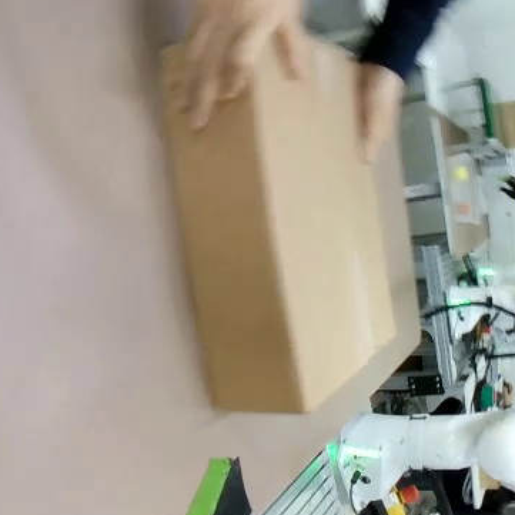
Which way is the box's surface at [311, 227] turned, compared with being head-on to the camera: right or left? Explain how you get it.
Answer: Normal (right, down, forward): x=0.83, y=-0.09, z=-0.55
Result: Right
